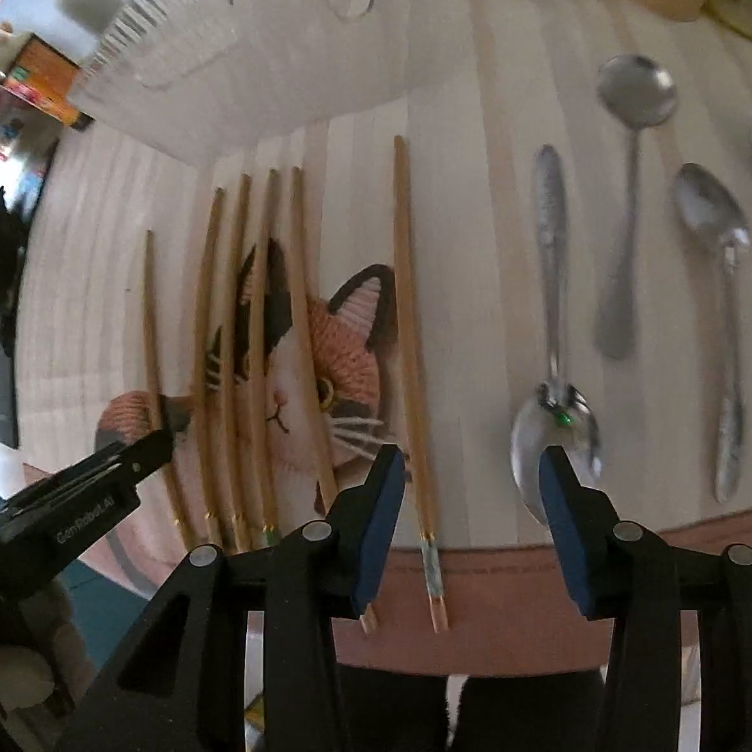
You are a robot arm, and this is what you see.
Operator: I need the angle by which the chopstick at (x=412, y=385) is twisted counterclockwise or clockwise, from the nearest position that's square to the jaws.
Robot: CCW by 5 degrees.
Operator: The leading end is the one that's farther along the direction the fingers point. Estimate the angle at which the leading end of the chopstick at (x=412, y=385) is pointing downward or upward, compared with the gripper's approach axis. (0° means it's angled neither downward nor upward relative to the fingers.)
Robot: Up by 71 degrees.
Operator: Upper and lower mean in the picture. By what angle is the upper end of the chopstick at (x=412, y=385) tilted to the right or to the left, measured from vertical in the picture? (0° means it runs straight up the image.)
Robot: Left by 5 degrees.
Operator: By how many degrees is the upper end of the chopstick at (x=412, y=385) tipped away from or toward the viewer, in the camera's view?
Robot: Away by 1 degree.
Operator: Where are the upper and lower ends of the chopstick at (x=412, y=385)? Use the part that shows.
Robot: (x=400, y=135) and (x=442, y=632)
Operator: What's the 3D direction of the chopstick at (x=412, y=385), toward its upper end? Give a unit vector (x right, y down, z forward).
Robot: (-0.07, -1.00, 0.05)
